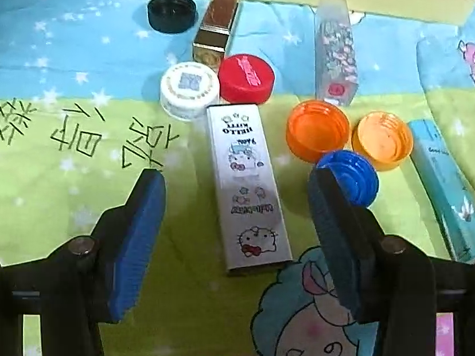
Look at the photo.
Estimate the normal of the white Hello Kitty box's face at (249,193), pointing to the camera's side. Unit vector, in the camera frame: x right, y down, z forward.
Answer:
x=0.11, y=-0.46, z=-0.88
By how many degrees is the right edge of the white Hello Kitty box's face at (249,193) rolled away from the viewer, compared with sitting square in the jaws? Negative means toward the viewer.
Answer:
6
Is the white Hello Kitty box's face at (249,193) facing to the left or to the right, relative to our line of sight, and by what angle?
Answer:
to the right by 9°
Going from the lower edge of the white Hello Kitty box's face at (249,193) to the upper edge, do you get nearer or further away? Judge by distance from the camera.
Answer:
further away
